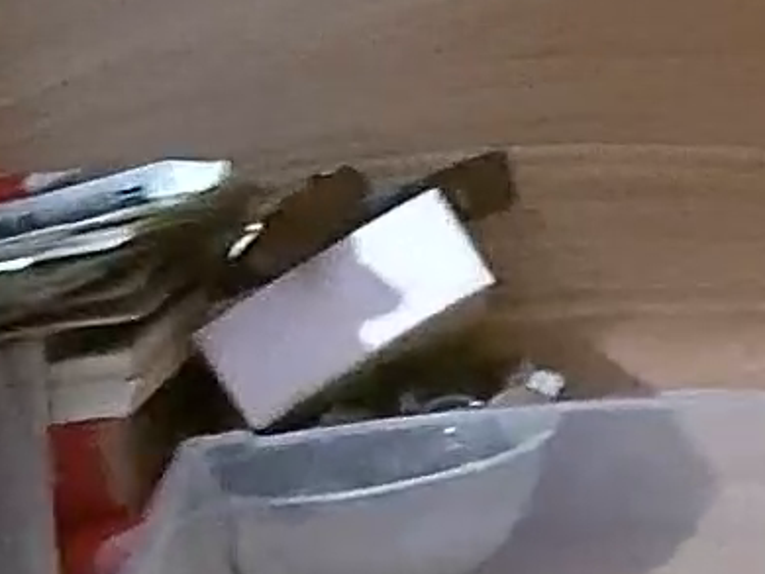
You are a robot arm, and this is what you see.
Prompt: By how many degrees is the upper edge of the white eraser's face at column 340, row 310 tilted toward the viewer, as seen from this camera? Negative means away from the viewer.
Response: -6

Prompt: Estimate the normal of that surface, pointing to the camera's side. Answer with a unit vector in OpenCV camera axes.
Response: [-0.03, -0.13, -0.99]

